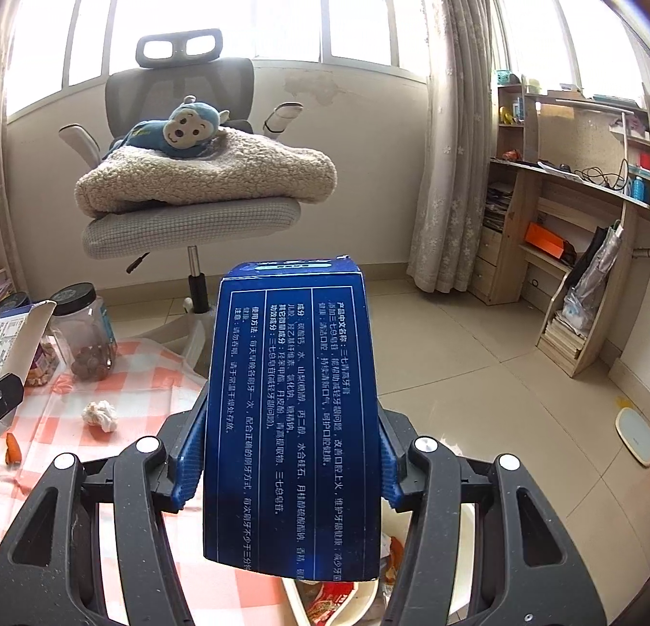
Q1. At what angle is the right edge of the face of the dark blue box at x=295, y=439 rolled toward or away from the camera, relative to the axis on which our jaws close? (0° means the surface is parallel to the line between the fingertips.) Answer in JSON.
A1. {"direction": "toward", "degrees": 7}

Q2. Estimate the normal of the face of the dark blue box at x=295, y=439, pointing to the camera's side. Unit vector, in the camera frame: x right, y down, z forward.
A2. [-0.01, -0.41, -0.91]

